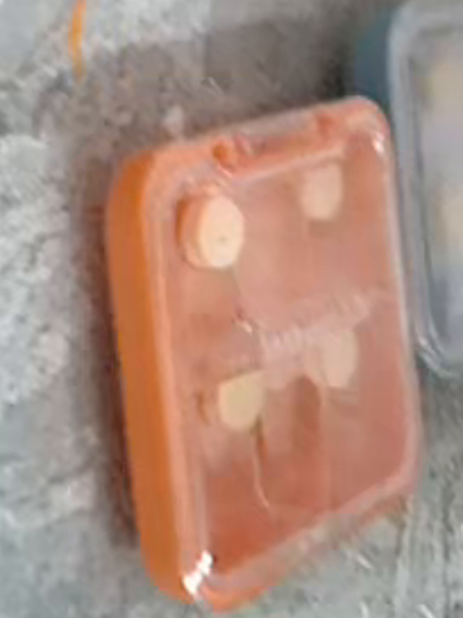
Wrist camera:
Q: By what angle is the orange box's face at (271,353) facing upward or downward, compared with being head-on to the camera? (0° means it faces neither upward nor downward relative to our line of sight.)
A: down by 7 degrees
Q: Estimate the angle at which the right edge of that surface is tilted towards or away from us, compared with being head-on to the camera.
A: away by 50 degrees
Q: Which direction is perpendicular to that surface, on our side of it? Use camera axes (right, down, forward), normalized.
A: x=0.75, y=0.06, z=-0.66
